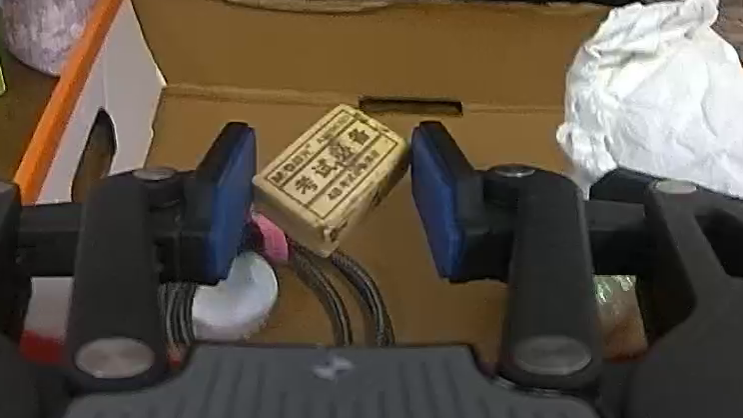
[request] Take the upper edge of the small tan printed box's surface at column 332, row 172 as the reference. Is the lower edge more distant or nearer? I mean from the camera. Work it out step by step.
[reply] Normal (right, down, forward): [0.09, -0.56, -0.82]
Result: nearer
